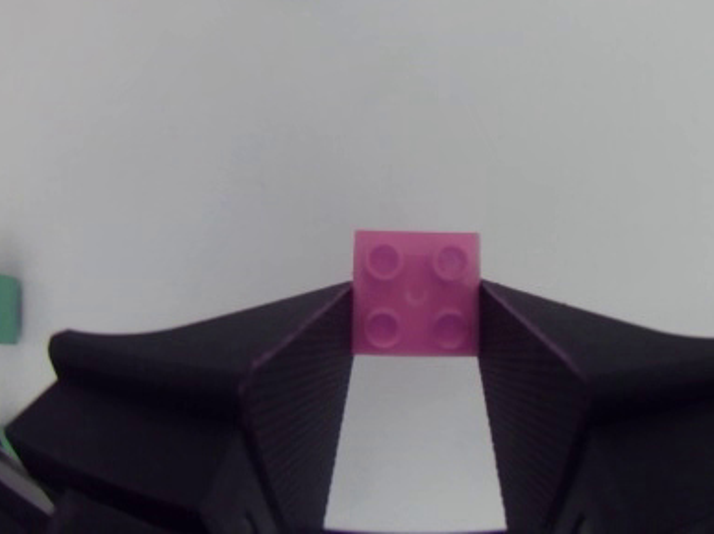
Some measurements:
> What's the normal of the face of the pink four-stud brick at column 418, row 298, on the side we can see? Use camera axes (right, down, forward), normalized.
(-0.14, 0.06, -0.99)
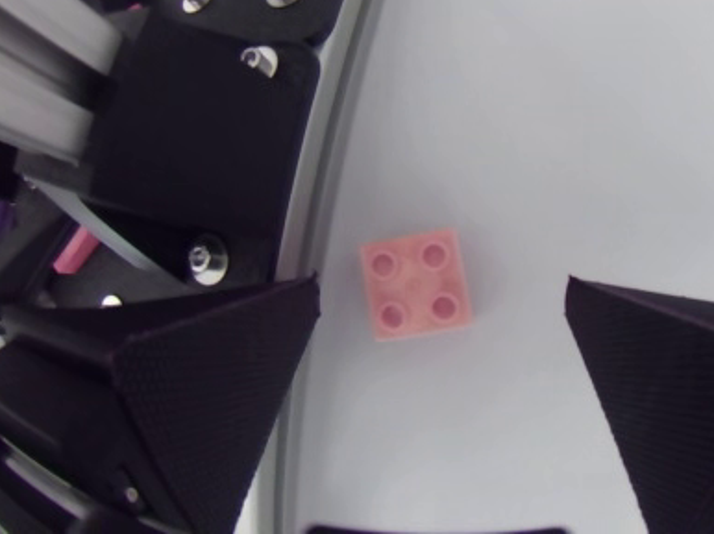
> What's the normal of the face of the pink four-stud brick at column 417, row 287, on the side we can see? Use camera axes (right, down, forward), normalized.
(-0.27, -0.08, -0.96)
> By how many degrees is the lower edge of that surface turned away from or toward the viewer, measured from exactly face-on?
2° toward.
